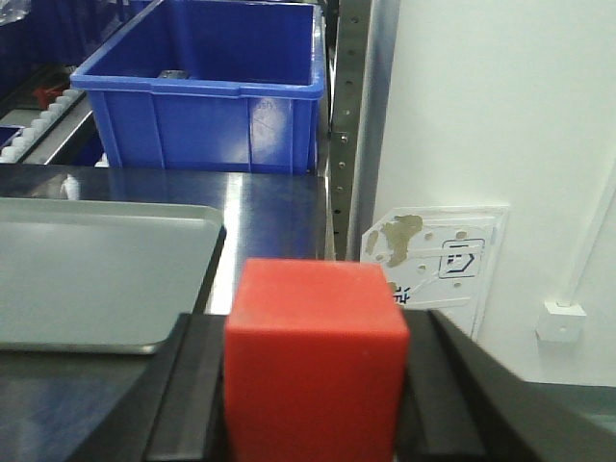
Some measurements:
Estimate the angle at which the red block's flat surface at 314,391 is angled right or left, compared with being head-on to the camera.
right by 5 degrees
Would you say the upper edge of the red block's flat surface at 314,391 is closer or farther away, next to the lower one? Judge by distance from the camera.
closer
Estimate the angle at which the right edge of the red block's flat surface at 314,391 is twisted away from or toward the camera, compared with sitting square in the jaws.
away from the camera by 3 degrees
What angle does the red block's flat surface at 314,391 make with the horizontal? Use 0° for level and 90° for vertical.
79 degrees
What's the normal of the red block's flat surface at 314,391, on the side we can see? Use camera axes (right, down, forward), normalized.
x=0.06, y=0.35, z=-0.94
